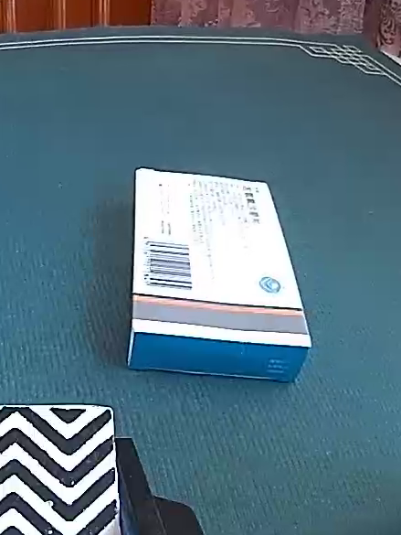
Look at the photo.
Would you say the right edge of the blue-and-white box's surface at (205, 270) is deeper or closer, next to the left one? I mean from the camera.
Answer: deeper
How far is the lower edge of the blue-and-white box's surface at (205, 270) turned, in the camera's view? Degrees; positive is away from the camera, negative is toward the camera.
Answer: -48
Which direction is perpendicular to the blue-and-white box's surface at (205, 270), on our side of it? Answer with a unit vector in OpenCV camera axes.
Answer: [0.18, -0.74, -0.65]
